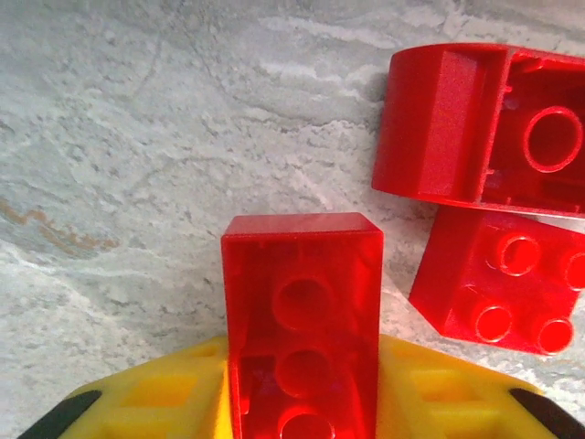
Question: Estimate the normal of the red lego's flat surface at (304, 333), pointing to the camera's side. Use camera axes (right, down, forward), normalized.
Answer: x=0.02, y=0.15, z=-0.99

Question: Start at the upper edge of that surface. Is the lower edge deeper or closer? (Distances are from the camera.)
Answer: Deeper.

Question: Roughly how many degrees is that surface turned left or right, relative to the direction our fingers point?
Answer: Right by 3 degrees.

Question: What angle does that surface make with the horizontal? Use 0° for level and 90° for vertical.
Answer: 5 degrees.

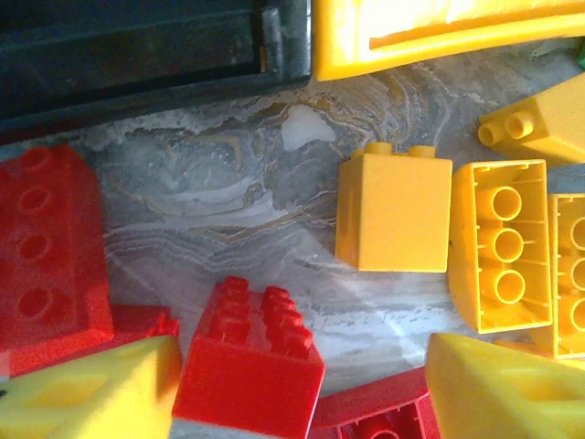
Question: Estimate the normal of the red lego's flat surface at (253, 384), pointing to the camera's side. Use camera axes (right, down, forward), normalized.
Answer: x=0.11, y=0.01, z=-0.99

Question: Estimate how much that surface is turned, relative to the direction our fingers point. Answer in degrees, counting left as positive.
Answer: -9

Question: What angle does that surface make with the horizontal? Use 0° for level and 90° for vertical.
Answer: 1 degree.

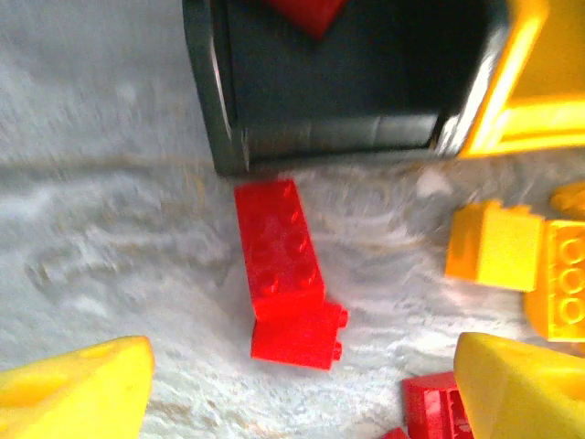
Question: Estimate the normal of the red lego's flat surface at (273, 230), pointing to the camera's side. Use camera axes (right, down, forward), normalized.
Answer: x=-0.10, y=-0.54, z=-0.83

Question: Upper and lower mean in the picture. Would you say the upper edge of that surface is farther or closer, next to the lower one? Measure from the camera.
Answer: Farther.

